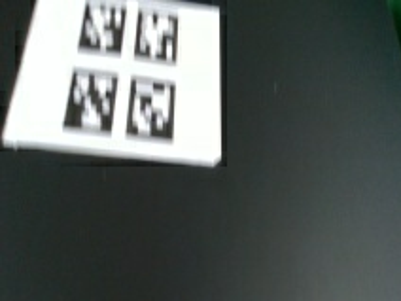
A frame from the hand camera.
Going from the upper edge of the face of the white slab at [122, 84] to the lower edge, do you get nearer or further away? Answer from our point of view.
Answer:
nearer
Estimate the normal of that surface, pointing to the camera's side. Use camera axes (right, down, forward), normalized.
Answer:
x=0.07, y=-0.62, z=-0.79
